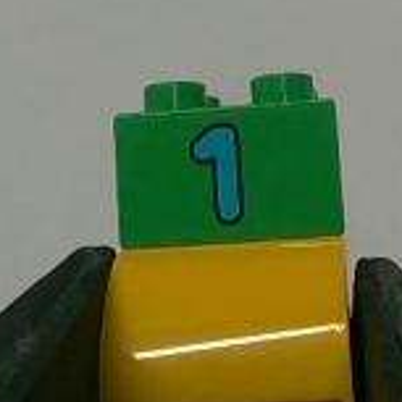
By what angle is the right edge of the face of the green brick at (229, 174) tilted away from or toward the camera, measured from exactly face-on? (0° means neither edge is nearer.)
toward the camera by 9 degrees
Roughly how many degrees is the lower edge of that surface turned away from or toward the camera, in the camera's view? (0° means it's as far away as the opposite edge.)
toward the camera by 8 degrees
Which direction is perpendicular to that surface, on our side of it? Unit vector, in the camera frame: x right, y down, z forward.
(-0.19, -0.11, -0.98)
